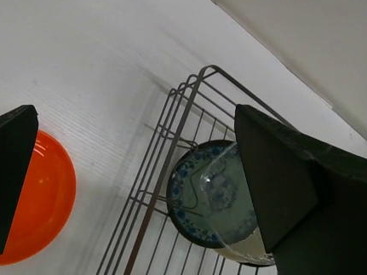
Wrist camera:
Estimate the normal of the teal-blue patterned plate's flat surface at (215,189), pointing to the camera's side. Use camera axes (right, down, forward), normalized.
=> (-0.20, -0.43, -0.88)
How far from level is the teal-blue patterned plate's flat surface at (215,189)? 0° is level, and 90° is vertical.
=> 56°
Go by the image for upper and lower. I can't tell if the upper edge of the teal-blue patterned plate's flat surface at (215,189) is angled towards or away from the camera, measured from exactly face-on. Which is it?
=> away
